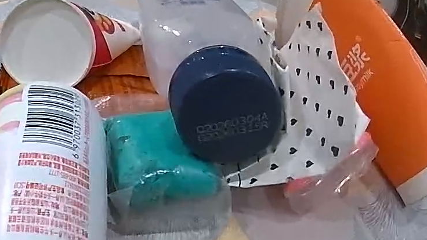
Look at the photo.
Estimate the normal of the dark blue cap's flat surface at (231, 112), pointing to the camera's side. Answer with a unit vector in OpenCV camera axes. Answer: x=0.23, y=0.50, z=-0.84
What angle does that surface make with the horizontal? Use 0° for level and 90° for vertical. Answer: 79°
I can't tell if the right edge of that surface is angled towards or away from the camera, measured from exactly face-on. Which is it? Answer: away
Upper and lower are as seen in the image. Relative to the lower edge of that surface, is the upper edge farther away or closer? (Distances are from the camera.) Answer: closer
